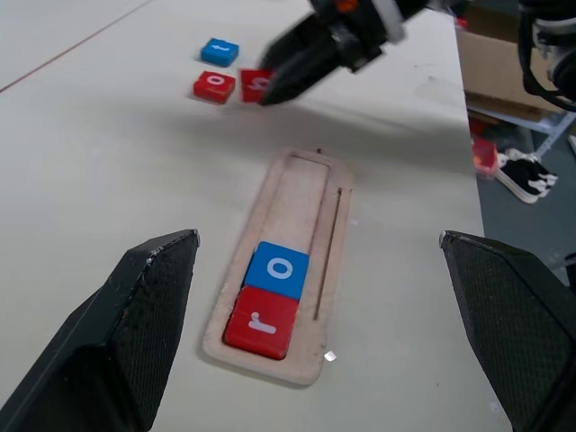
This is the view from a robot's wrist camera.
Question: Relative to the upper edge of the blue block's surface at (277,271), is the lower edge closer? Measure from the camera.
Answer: yes

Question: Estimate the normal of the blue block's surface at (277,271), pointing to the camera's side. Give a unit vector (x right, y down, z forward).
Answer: x=0.20, y=-0.66, z=-0.72

